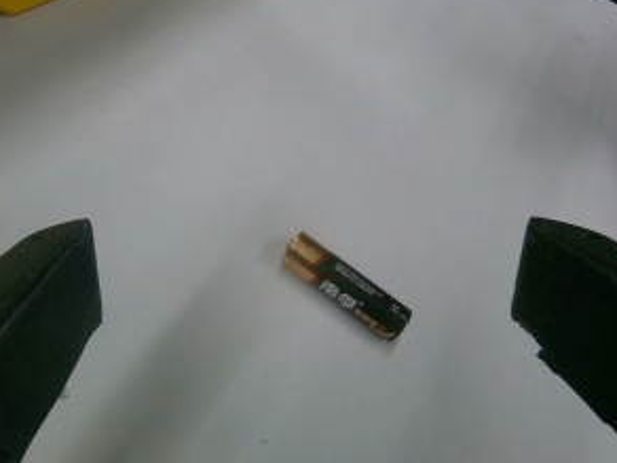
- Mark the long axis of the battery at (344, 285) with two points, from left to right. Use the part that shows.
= (288, 244) and (403, 329)
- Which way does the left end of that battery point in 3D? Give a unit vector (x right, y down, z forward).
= (-0.81, -0.58, 0.07)
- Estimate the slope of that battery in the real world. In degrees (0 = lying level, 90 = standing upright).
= 2°
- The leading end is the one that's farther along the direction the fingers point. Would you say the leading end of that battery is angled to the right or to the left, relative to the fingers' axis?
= left
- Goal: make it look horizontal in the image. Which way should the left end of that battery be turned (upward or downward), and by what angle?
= turn it down by 36°
